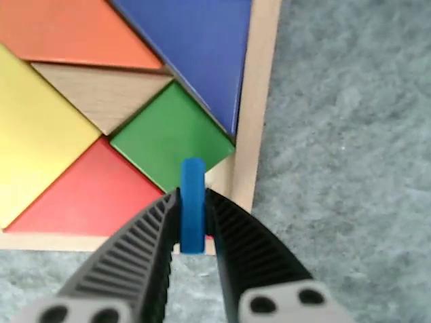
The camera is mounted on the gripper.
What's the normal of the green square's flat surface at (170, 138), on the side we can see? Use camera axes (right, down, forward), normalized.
(0.06, 0.40, -0.92)
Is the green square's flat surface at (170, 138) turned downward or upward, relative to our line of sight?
down
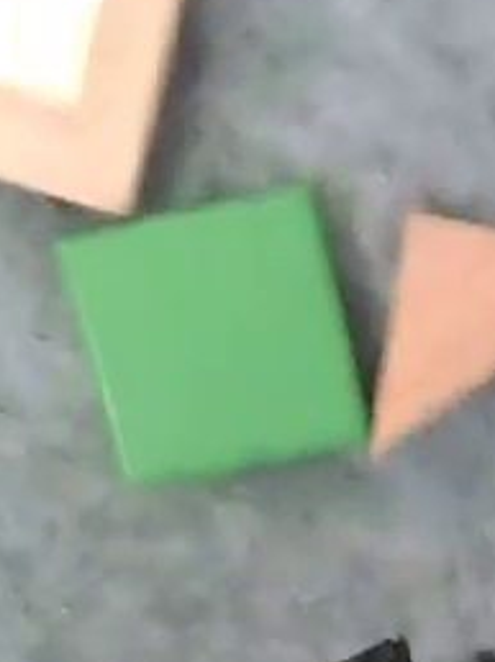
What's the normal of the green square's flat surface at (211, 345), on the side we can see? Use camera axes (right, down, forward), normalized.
(-0.07, 0.06, -1.00)
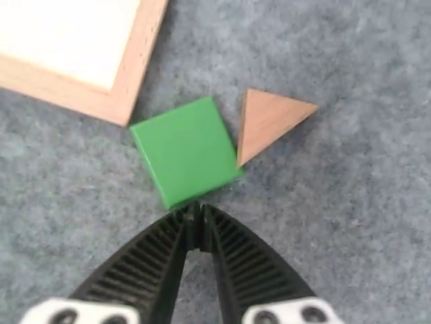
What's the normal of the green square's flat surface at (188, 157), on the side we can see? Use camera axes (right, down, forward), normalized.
(0.20, 0.00, -0.98)
